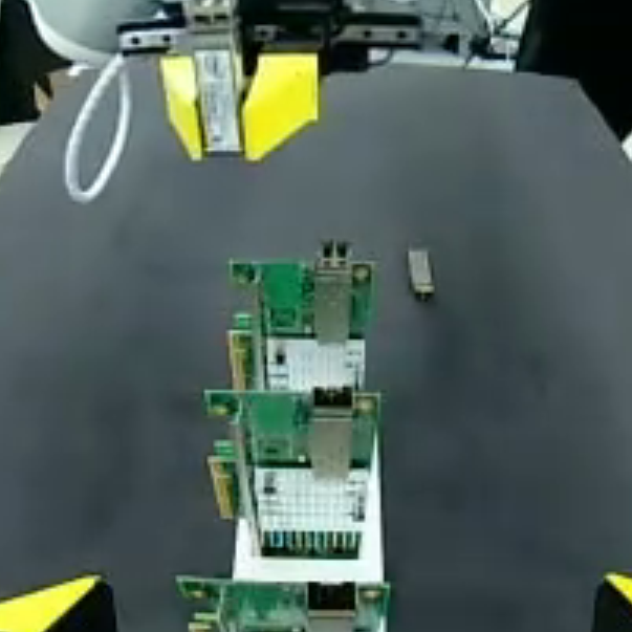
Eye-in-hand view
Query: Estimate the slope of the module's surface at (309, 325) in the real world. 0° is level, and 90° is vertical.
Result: 90°
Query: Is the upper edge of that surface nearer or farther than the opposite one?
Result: nearer
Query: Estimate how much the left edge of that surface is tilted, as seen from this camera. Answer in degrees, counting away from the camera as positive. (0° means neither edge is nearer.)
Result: 7
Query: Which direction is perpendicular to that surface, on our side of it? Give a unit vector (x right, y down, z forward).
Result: [-0.08, 0.69, -0.72]
